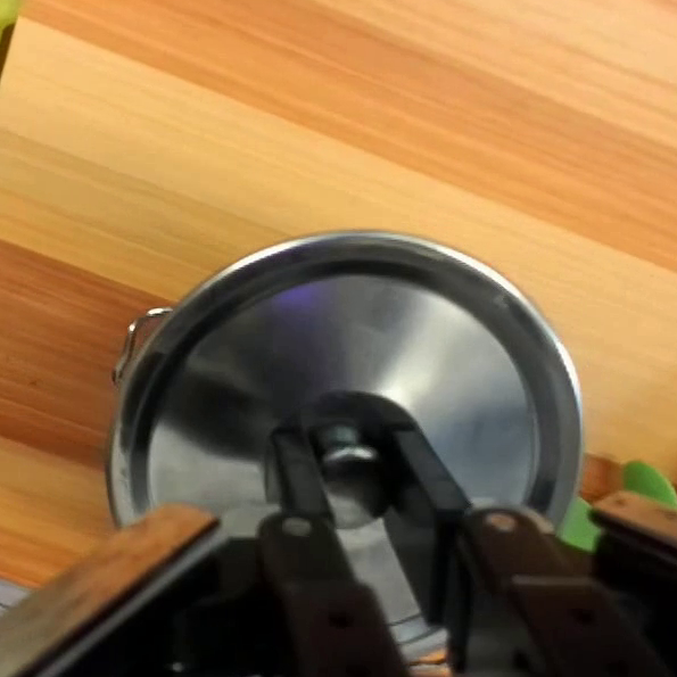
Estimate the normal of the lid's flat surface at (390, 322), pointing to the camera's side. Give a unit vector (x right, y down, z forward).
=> [0.16, 0.23, -0.96]
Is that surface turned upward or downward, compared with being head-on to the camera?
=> down
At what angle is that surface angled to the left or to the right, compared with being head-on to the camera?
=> 13° right
